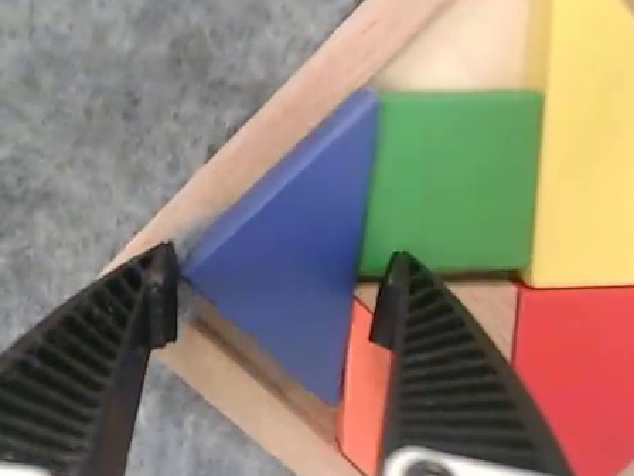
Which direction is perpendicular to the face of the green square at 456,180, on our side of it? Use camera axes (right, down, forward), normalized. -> (0.21, 0.28, -0.93)
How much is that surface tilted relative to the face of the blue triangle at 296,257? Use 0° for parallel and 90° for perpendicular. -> 1 degree
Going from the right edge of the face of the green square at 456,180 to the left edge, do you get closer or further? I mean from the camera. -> Closer
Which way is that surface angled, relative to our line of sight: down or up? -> Down
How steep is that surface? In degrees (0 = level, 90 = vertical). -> 1 degree
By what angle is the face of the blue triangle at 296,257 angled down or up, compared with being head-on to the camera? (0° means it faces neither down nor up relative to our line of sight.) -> 20 degrees down
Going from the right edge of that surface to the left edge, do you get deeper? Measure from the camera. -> Nope
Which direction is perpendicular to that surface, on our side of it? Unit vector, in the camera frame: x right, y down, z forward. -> (0.20, 0.30, -0.93)
